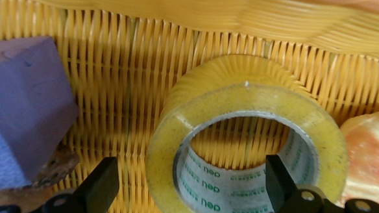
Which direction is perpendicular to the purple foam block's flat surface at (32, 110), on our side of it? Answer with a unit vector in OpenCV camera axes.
[0.99, -0.12, -0.10]
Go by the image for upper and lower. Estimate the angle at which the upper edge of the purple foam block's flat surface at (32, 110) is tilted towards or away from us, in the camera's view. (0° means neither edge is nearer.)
away by 8 deg
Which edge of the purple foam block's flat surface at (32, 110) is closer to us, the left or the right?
left
